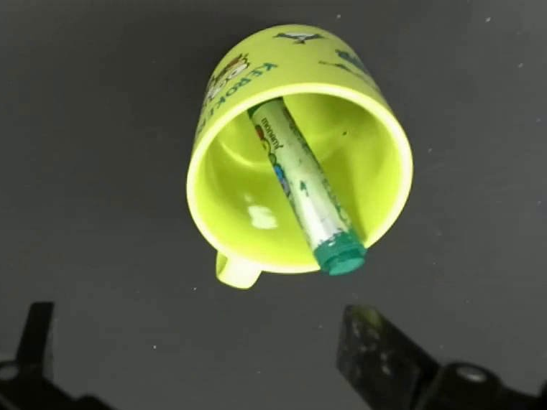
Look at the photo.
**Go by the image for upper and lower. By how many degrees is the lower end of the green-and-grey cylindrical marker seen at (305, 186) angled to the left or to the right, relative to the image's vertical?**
26 deg right

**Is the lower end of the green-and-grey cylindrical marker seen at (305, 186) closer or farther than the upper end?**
closer

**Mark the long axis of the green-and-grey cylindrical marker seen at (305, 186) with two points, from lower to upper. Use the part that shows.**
(347, 273) and (264, 101)

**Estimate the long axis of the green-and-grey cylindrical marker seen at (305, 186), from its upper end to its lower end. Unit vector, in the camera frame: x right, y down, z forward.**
(0.35, 0.82, -0.45)

